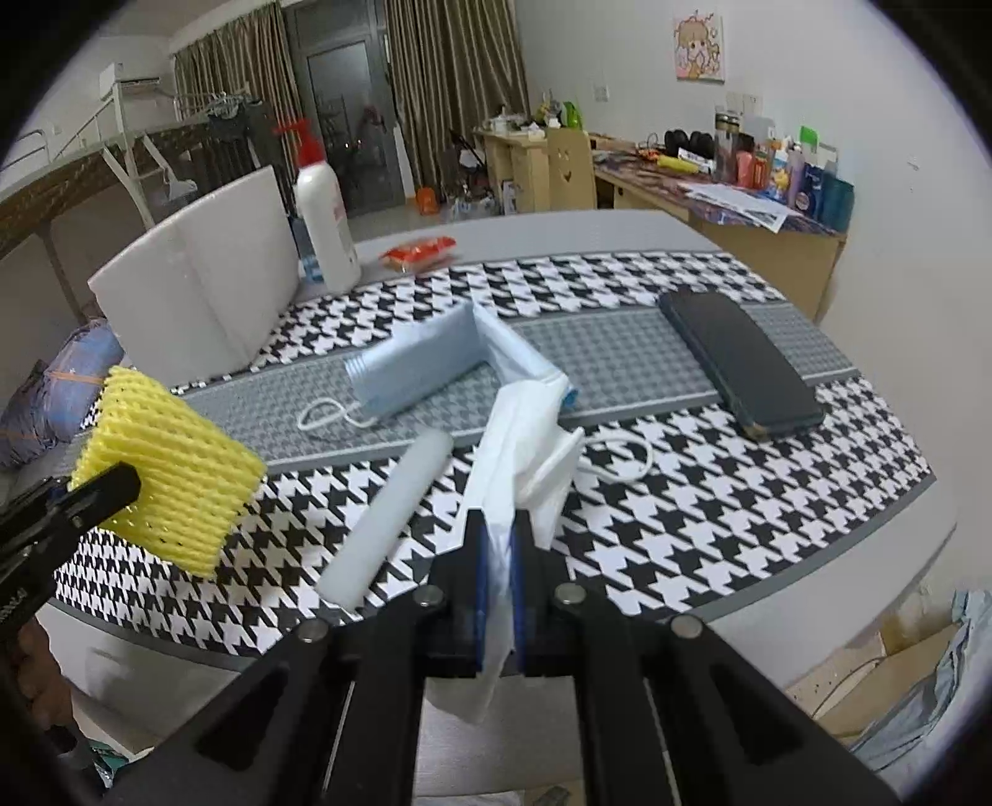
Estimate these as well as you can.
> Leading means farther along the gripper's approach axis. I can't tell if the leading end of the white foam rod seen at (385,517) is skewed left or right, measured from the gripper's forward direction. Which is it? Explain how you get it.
Ends: upper (442,429); lower (331,605)
Axis, lower to upper (right, down, forward): x=0.40, y=-0.67, z=0.63
Fingers: x=0.00, y=-0.21, z=0.98
Result: Right.
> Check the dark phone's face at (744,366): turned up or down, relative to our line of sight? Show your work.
Normal (right, down, forward): x=-0.10, y=-0.70, z=-0.71
Result: Up.
